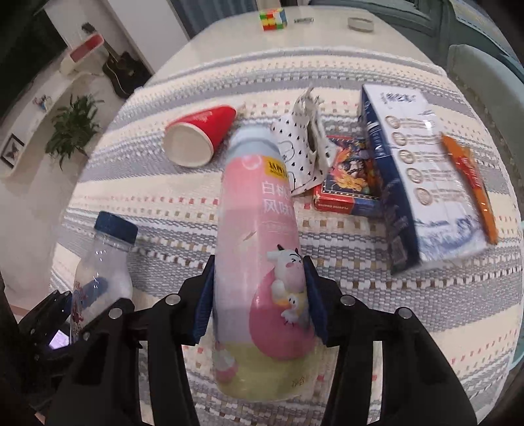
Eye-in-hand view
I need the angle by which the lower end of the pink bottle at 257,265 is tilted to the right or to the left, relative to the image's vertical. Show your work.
Ends: lower 262,400; upper 254,126
Result: right by 2 deg
